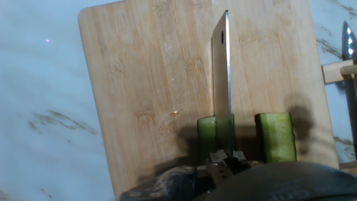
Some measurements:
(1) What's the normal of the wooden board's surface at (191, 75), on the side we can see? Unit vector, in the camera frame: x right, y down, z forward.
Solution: x=-0.01, y=0.03, z=-1.00
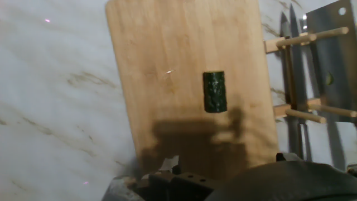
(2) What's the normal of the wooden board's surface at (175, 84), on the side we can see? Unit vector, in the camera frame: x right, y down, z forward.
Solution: x=0.08, y=0.10, z=-0.99
